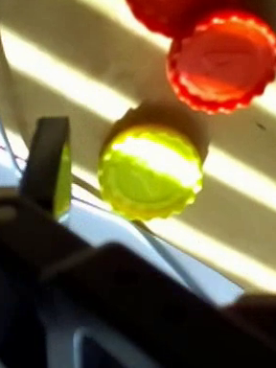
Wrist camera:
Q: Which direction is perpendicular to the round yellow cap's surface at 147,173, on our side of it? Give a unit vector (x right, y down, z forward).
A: (0.01, 0.49, -0.87)
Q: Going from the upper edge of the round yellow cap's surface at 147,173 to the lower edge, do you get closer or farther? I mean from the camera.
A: Farther
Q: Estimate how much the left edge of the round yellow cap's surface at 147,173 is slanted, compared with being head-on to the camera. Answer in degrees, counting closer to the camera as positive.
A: 1
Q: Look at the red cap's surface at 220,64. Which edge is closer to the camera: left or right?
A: The left edge
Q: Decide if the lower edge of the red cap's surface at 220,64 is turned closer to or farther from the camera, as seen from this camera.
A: Farther from the camera
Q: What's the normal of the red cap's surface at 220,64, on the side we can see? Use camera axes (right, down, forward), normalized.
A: (0.14, 0.57, -0.81)
